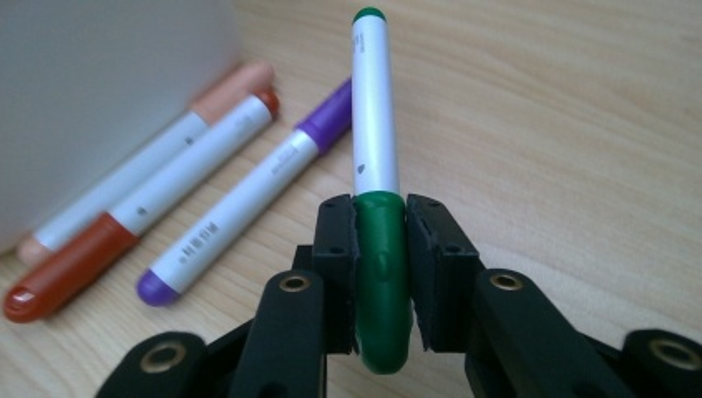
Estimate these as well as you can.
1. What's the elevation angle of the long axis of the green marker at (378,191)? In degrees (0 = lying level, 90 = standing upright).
4°
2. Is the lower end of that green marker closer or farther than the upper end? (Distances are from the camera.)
closer
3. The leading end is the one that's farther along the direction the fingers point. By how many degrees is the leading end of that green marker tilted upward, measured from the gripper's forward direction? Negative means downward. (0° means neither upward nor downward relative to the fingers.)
45
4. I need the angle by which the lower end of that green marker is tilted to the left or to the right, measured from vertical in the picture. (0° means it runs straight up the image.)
right by 3°
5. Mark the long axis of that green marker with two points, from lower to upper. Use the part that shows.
(386,372) and (369,7)
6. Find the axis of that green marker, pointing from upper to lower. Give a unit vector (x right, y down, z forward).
x=0.01, y=0.89, z=-0.45
